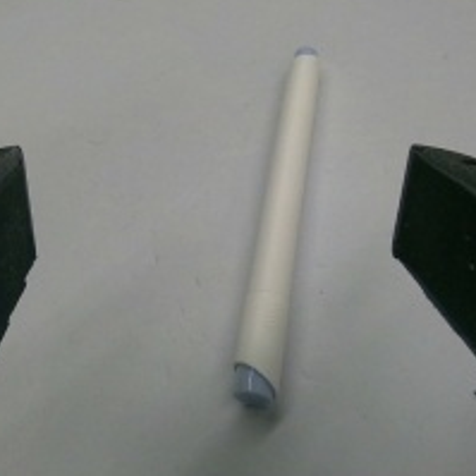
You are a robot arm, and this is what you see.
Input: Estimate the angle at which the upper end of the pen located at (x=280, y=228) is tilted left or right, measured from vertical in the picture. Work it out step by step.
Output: Ends: upper (x=308, y=48); lower (x=250, y=408)
Result: 9° right
